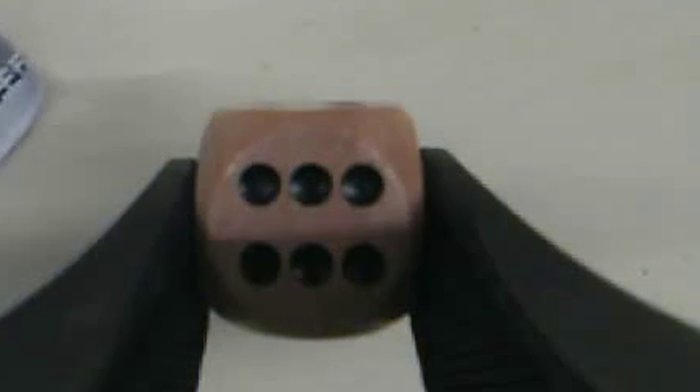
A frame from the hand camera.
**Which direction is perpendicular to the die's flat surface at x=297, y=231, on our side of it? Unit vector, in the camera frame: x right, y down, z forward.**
(0.14, 0.32, -0.94)

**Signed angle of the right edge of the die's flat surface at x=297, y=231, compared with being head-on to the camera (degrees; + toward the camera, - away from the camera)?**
-5

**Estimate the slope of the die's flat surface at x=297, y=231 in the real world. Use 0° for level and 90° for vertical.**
16 degrees

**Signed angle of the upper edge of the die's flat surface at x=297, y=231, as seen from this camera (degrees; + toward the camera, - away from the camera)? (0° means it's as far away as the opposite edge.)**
21

